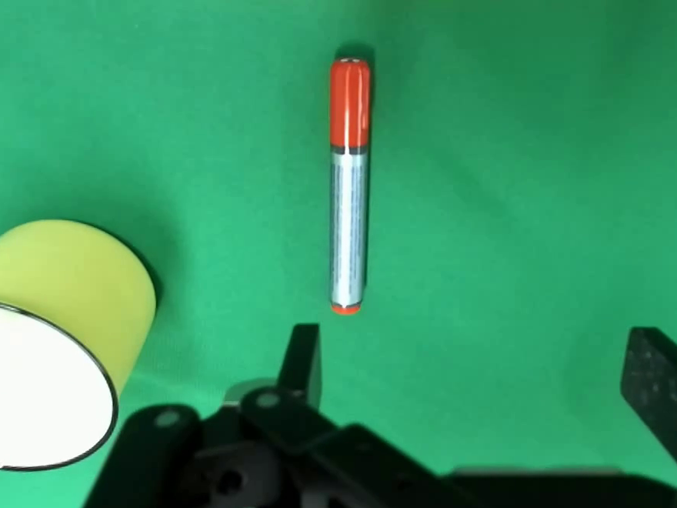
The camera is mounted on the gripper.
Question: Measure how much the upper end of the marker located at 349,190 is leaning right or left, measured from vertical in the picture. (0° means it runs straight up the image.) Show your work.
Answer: Ends: upper 351,58; lower 347,314
Result: Right by 1°.

